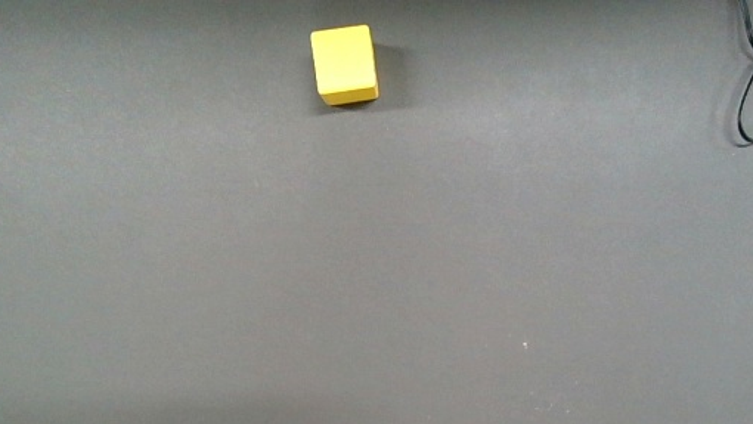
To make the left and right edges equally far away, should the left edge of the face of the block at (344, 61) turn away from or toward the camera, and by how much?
Turn it toward the camera by 6 degrees
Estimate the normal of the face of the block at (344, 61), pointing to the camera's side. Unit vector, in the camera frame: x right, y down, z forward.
[-0.05, -0.03, -1.00]
